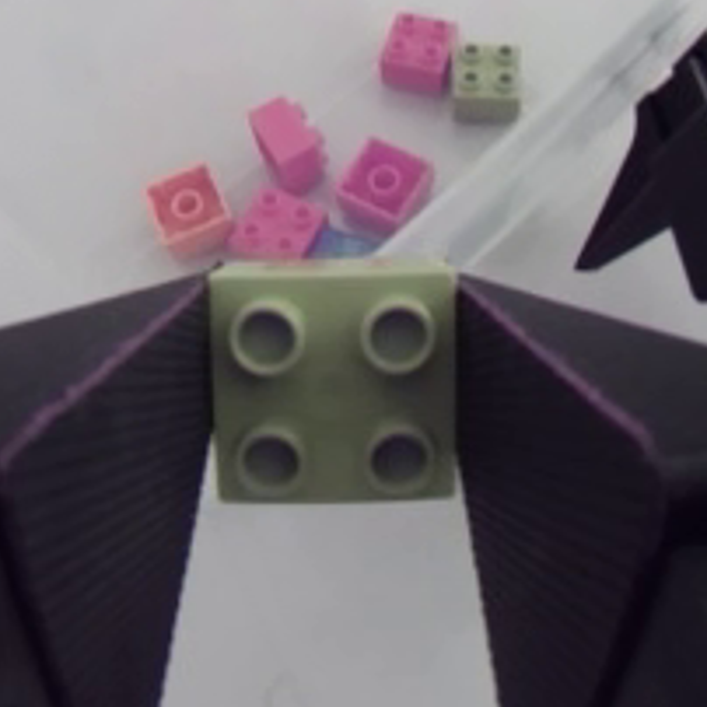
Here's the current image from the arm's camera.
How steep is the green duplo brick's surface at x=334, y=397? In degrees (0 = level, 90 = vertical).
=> 30 degrees.
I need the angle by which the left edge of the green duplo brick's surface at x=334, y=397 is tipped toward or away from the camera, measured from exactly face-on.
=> 0 degrees.
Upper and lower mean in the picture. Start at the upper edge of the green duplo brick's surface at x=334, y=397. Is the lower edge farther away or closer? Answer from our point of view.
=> Farther away.
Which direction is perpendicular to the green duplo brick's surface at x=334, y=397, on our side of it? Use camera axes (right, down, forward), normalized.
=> [0.03, 0.22, -0.97]
